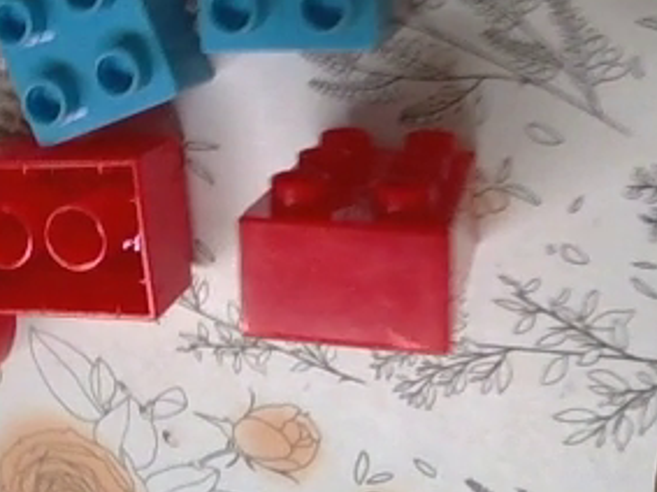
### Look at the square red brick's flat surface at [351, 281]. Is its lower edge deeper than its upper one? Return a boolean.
true

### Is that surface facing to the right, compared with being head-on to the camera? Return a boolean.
false

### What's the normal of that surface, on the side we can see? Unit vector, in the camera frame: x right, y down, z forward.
[-0.24, 0.31, -0.92]

